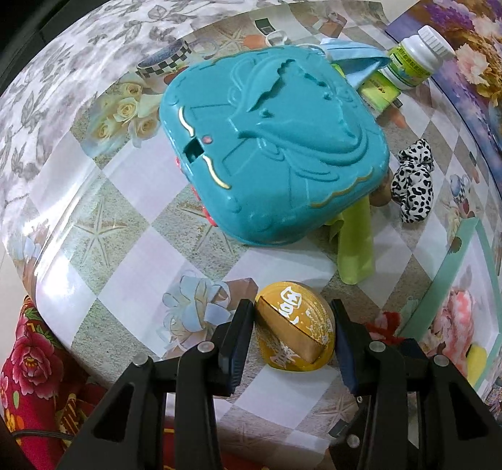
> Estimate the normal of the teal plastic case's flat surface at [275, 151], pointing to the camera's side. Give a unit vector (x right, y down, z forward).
[0.12, -0.03, -0.99]
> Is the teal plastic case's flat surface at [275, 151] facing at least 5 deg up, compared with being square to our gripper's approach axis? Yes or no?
yes
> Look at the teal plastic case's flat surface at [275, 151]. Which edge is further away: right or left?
right
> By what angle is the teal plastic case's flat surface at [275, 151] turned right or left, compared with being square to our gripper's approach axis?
right by 16 deg
